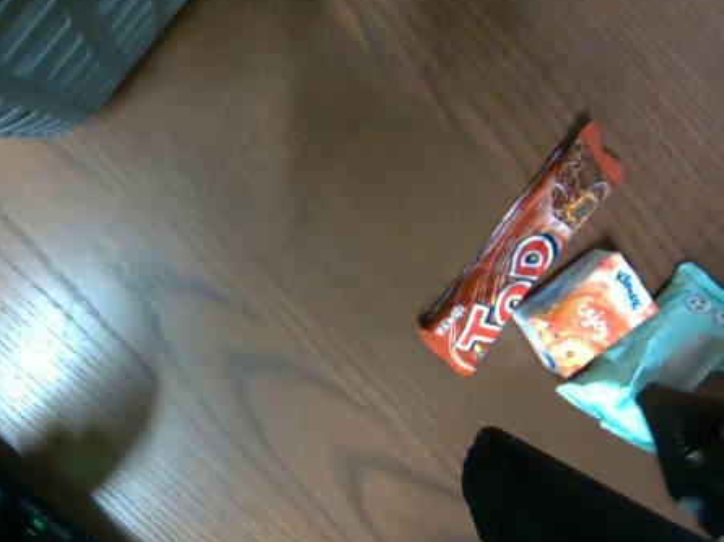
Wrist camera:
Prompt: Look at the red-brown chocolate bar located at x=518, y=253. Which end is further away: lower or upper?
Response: The upper end.

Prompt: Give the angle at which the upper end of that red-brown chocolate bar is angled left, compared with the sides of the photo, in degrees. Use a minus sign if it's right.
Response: -36

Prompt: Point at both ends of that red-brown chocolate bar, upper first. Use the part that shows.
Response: x=608, y=129 and x=440, y=360

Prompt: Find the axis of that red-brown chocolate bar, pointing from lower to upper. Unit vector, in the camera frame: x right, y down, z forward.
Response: (0.57, -0.82, 0.11)

